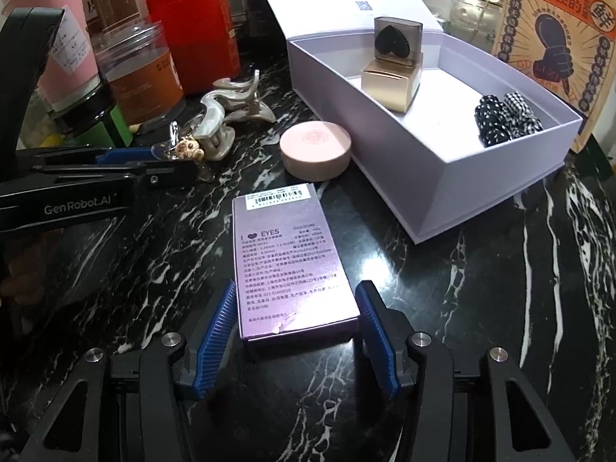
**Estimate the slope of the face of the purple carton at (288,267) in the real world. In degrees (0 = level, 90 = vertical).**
4 degrees

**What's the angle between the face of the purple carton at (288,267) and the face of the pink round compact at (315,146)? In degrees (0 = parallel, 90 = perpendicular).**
5 degrees

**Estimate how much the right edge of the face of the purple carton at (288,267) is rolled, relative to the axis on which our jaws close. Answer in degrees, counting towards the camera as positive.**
4

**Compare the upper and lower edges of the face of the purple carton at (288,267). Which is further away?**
upper

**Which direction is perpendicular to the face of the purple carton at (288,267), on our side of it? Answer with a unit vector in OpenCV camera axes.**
(-0.04, -0.64, -0.77)

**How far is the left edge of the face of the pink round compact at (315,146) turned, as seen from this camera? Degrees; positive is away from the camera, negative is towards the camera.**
6

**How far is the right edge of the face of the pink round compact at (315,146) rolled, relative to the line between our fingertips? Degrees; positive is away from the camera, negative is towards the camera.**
-6

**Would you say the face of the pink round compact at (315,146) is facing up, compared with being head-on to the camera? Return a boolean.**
true

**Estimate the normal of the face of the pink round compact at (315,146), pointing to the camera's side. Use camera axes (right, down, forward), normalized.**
(-0.08, -0.57, -0.82)

